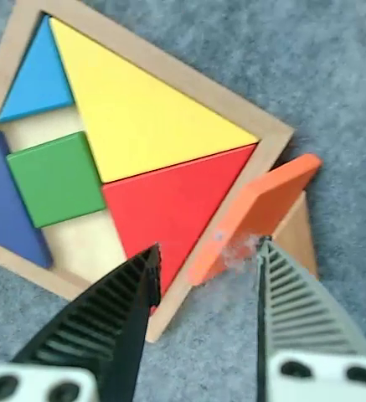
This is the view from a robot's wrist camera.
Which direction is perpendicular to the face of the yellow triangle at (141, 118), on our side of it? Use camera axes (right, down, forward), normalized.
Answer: (-0.06, 0.31, -0.95)
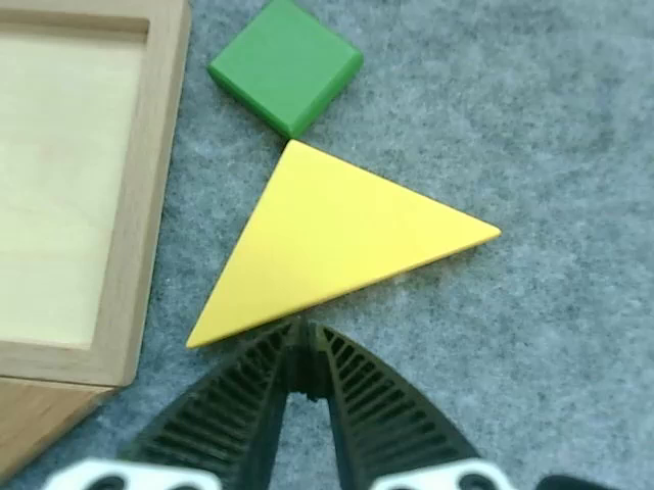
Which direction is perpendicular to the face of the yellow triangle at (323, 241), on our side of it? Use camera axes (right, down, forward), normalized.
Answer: (-0.02, -0.19, -0.98)
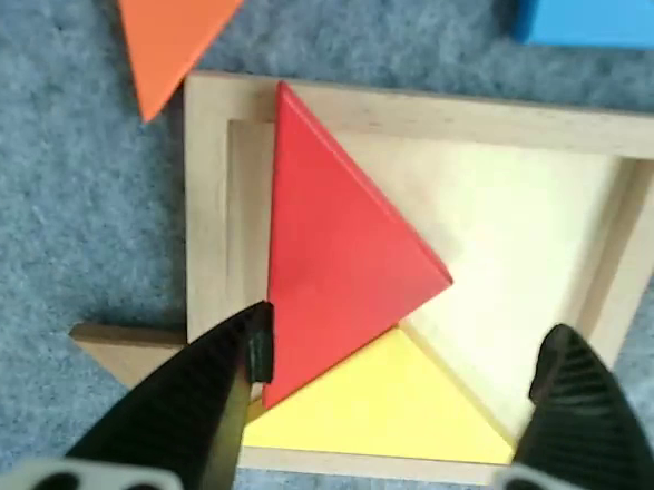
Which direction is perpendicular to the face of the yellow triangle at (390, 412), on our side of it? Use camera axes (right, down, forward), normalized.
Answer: (0.03, 0.45, -0.89)
